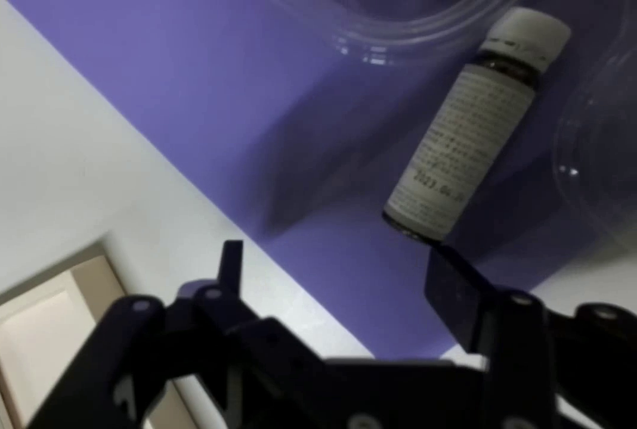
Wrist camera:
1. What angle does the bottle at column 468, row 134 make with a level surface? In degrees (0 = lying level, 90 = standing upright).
4 degrees.
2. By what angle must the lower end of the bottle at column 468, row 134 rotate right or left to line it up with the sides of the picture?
Turn it 32 degrees right.
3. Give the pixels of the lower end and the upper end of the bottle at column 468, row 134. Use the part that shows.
column 405, row 234 and column 545, row 14
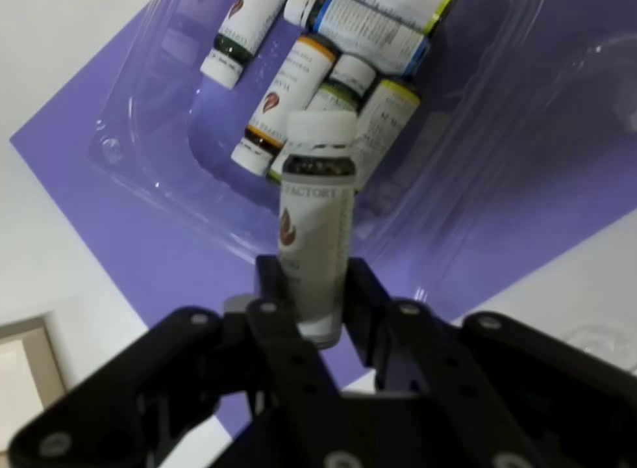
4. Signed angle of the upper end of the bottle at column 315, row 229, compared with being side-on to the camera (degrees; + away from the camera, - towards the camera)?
-10
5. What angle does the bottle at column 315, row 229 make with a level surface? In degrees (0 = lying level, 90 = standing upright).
3 degrees.
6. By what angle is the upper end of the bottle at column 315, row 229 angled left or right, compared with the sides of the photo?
0 degrees.
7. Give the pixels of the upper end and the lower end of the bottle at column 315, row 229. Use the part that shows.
column 315, row 111 and column 316, row 347
